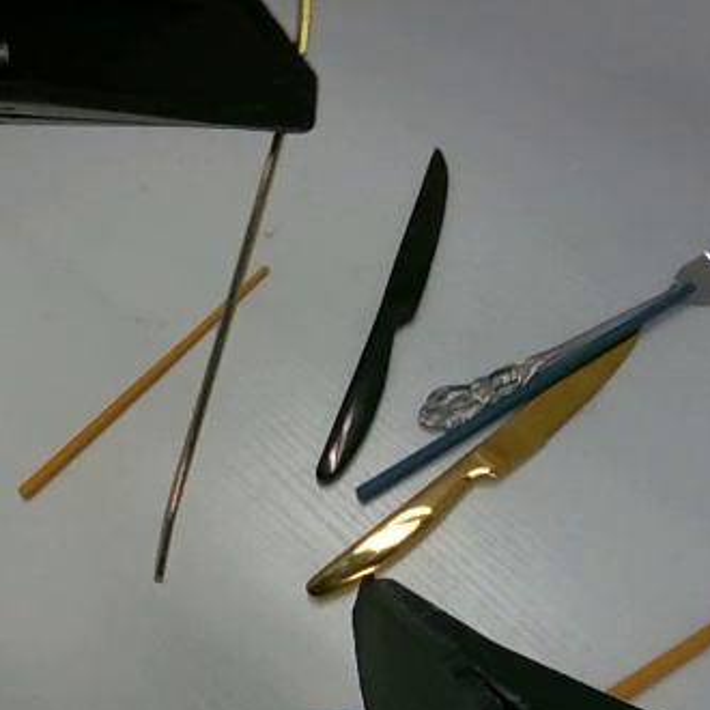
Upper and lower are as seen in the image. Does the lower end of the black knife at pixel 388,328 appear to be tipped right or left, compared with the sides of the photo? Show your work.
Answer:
Ends: lower 329,487; upper 452,153
Result: left
